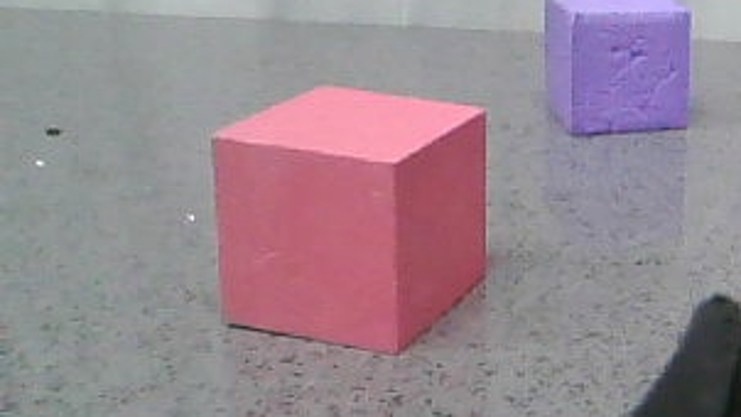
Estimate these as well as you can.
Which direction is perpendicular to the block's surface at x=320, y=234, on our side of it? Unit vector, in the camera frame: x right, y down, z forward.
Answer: [-0.51, 0.32, -0.80]
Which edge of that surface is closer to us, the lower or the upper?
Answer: upper
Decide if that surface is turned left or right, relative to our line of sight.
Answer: left
